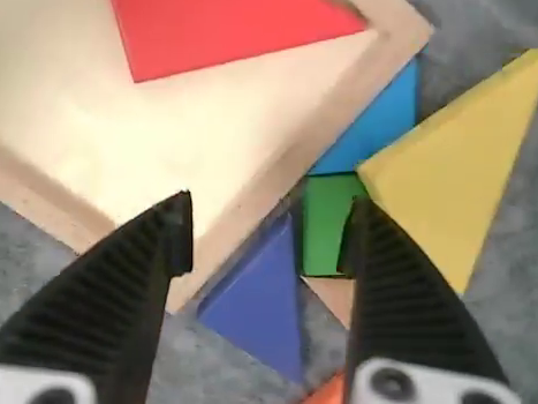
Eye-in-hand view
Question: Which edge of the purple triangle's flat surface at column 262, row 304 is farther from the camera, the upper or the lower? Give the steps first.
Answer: Normal (right, down, forward): (0.09, 0.43, -0.90)
Result: the lower edge

